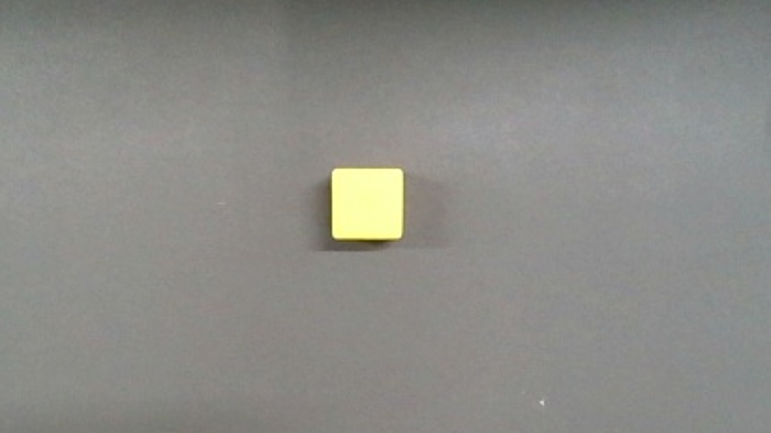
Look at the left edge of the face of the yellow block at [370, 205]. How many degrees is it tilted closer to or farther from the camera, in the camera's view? 3° closer
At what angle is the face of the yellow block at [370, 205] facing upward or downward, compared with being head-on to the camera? 3° up
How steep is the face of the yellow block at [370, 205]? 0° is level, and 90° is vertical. 5°
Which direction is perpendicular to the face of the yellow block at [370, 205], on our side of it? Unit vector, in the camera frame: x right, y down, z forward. x=0.08, y=-0.04, z=-1.00
